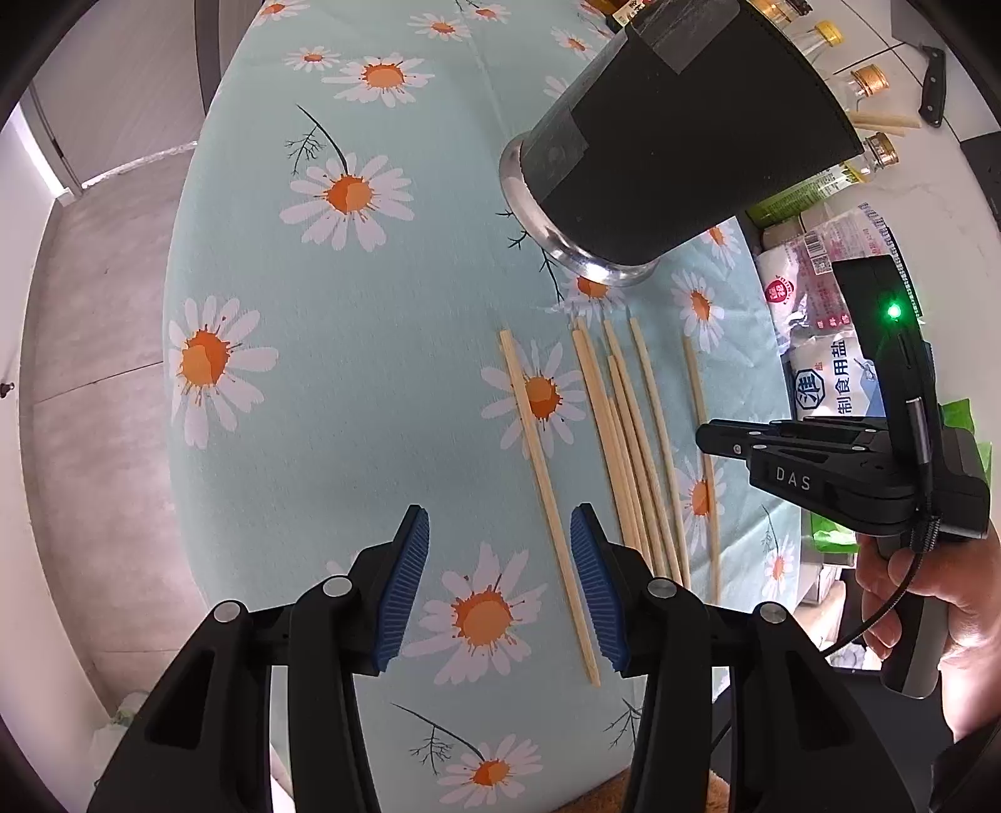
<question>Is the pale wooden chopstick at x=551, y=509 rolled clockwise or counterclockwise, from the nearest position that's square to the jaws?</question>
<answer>counterclockwise</answer>
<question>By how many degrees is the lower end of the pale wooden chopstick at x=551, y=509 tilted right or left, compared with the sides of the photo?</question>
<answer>right by 14°</answer>
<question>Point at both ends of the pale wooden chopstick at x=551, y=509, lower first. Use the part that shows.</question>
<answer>x=594, y=686 and x=503, y=329</answer>
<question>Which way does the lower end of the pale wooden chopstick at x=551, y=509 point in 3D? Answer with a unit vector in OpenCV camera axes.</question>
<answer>[0.26, 0.97, -0.03]</answer>
